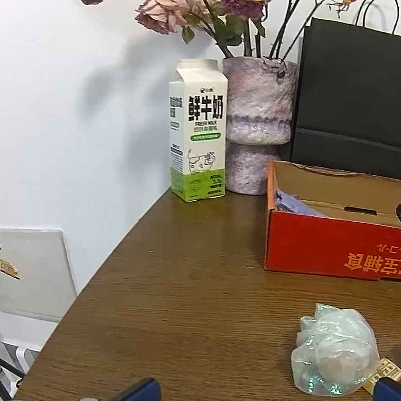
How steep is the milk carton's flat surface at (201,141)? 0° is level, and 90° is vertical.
90°
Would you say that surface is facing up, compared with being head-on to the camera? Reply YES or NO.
NO
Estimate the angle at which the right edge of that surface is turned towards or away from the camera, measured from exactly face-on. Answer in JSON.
{"direction": "away", "degrees": 24}
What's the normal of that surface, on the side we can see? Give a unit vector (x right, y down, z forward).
(0.41, 0.31, -0.86)
